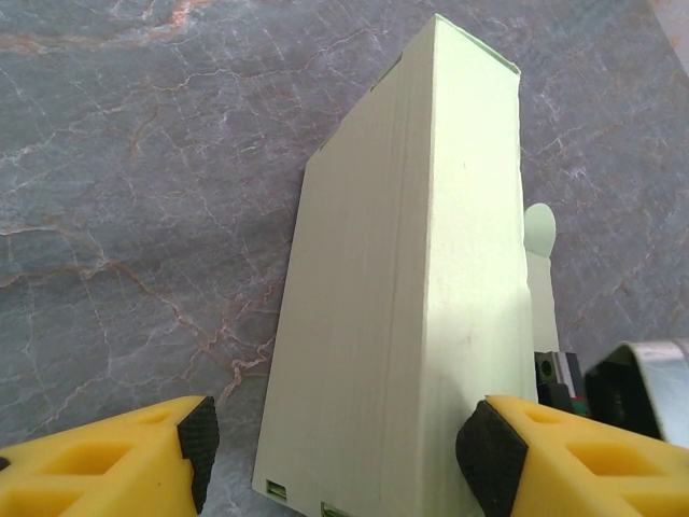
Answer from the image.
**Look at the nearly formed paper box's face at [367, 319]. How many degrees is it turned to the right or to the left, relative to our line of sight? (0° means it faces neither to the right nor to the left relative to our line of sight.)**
59° to the left

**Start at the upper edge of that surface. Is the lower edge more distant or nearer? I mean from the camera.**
nearer

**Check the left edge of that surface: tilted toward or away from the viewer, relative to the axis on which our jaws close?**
away from the viewer

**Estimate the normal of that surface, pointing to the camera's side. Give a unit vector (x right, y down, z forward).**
[-0.86, -0.27, -0.43]

